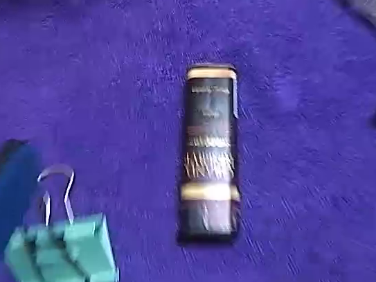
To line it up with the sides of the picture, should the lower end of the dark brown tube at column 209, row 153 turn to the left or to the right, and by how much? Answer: Turn it 2° to the right.
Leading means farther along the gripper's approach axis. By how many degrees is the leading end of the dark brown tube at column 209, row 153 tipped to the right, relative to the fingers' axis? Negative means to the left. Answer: 2
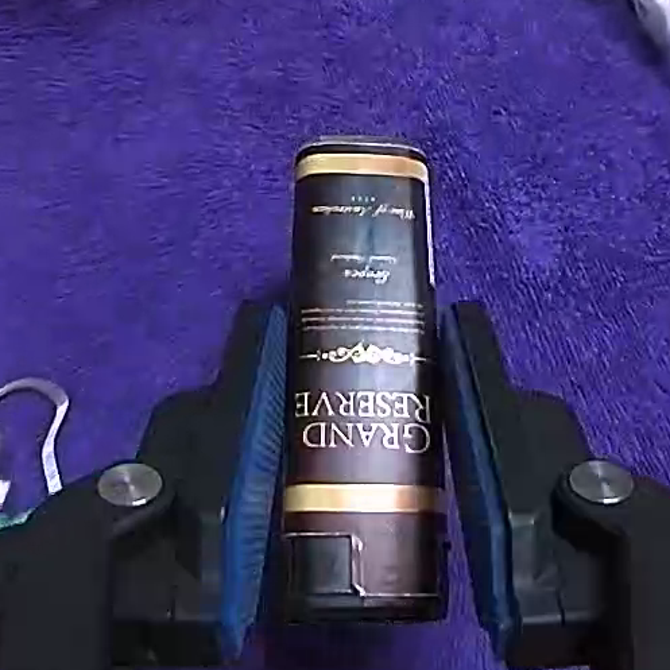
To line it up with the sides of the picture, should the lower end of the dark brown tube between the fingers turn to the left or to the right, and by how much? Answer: Turn it 1° to the left.
